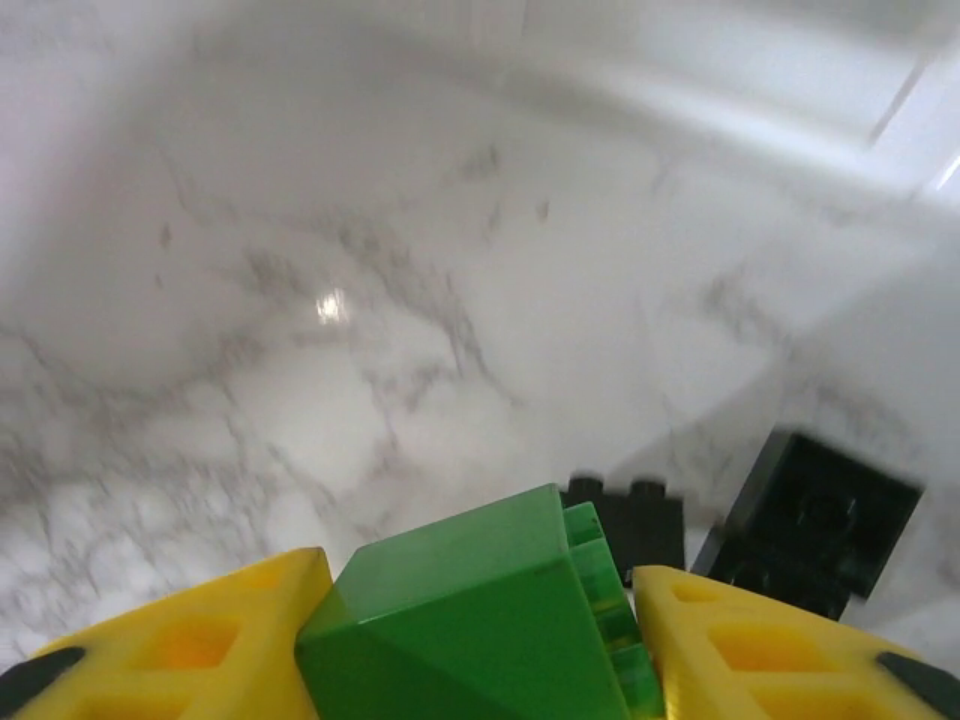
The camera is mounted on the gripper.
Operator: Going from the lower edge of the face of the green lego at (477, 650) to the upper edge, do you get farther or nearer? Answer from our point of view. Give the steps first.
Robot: Normal (right, down, forward): [-0.02, 0.11, -0.99]
Result: nearer
